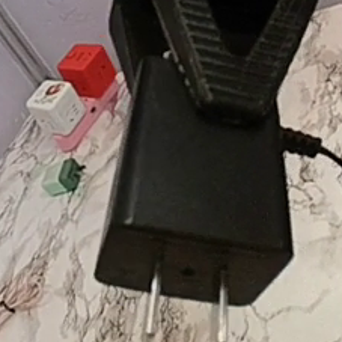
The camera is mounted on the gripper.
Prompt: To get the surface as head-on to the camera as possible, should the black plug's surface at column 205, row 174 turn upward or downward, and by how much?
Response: Turn it 31° downward

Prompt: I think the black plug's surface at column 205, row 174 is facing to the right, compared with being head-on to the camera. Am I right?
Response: Yes

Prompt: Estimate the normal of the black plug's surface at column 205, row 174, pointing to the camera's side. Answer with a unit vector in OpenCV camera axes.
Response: x=0.24, y=-0.49, z=-0.84

